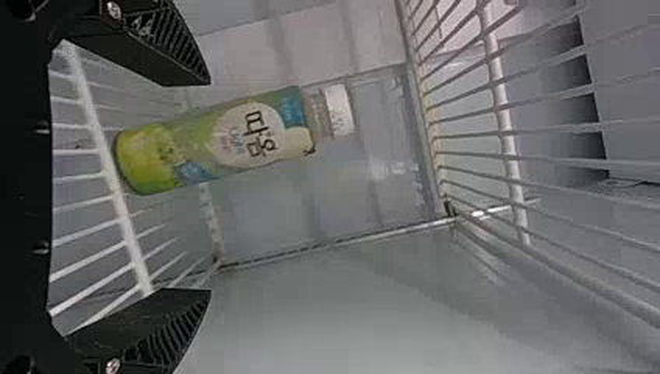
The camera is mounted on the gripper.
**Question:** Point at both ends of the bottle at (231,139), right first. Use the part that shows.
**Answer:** (328,115) and (118,167)

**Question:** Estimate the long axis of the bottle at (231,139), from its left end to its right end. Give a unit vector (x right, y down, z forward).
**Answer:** x=0.97, y=-0.24, z=-0.03

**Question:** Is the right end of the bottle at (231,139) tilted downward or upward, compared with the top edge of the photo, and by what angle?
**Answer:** Up by 14°

